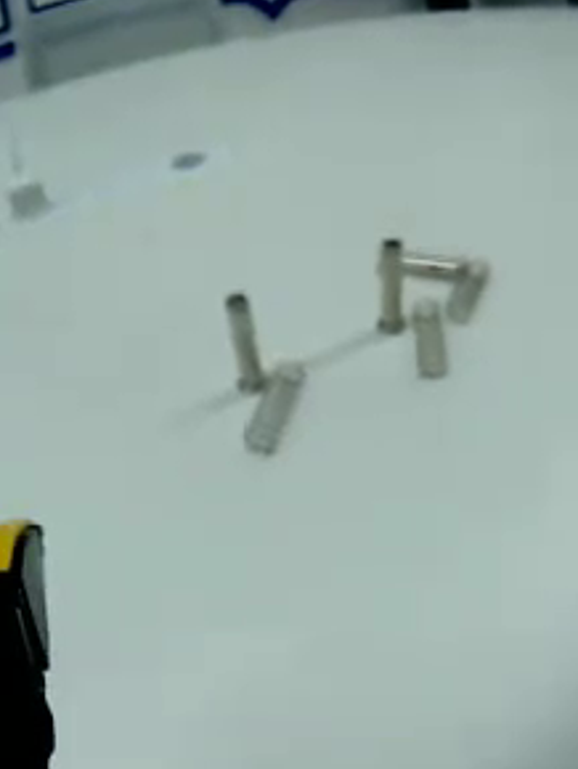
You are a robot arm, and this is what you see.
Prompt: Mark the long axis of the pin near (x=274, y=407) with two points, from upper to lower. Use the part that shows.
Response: (x=294, y=362) and (x=254, y=452)

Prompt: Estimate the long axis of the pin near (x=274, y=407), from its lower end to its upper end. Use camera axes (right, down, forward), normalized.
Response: [0.30, -0.68, 0.67]

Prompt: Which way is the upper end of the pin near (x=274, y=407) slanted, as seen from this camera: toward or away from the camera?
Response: Away

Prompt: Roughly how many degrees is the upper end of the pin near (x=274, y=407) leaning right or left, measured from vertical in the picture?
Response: Right by 24°

